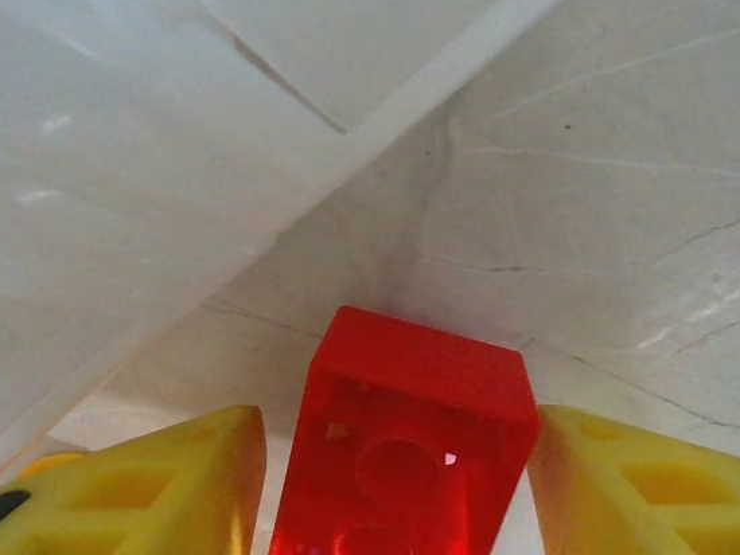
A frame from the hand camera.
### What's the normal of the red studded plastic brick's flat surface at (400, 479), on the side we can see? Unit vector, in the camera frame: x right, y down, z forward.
[-0.16, 0.35, -0.92]

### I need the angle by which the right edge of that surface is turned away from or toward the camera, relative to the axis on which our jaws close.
Toward the camera by 7 degrees.

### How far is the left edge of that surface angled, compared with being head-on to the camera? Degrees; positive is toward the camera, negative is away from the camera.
-8

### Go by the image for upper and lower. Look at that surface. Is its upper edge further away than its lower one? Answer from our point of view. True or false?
False.

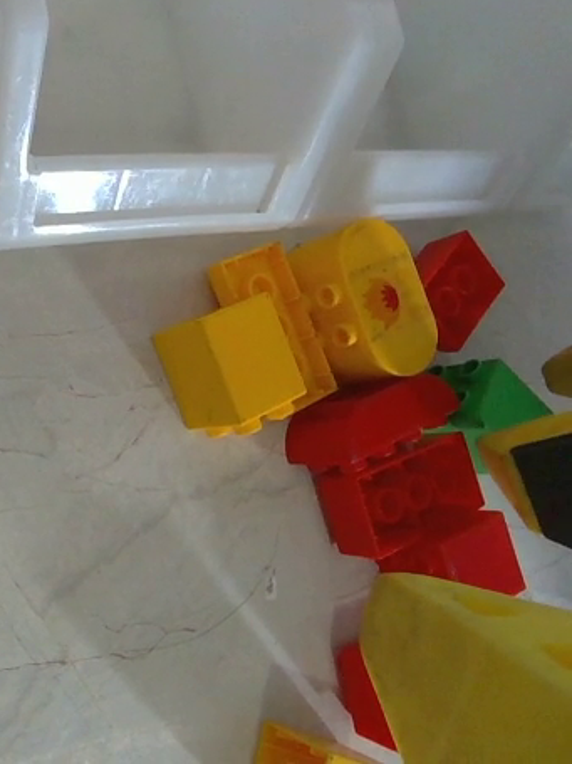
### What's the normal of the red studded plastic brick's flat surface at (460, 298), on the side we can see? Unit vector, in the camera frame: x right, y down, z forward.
[0.59, -0.21, -0.78]

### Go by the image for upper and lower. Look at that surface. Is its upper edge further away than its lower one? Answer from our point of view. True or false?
True.

